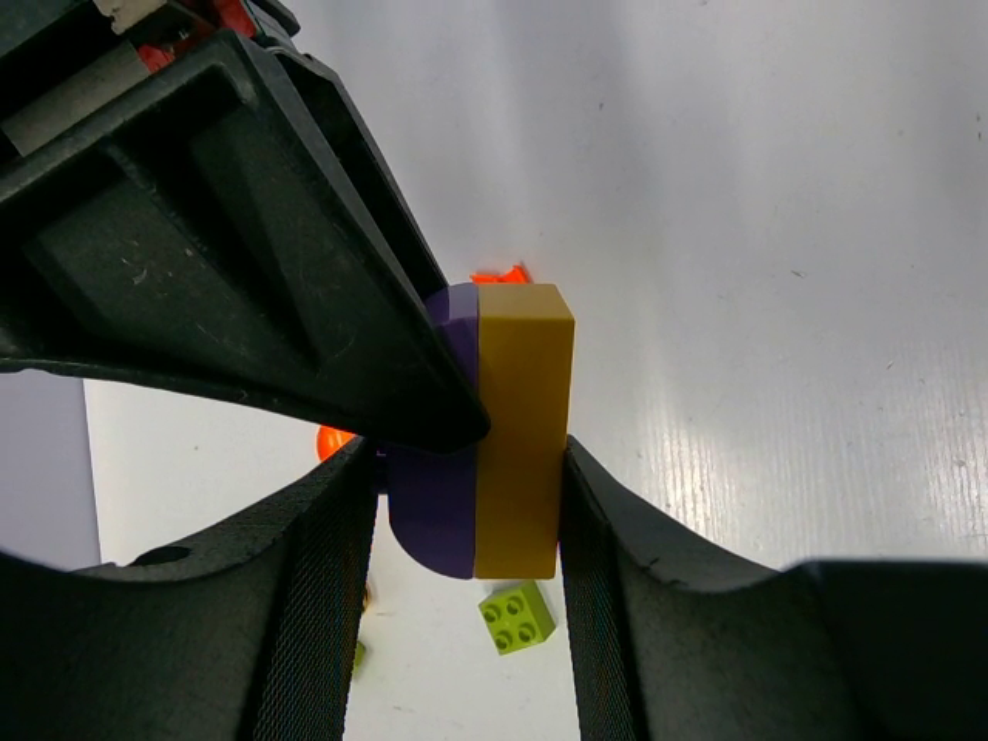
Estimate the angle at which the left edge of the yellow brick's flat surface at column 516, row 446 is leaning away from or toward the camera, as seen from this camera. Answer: 3° toward the camera
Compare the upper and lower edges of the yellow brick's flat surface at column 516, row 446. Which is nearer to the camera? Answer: the upper edge
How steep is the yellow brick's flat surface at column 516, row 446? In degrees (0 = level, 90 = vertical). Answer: 31°
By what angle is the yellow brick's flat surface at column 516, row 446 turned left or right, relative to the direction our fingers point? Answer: 2° right
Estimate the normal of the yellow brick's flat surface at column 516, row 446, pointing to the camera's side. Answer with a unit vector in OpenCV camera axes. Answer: (0.02, 0.32, -0.95)
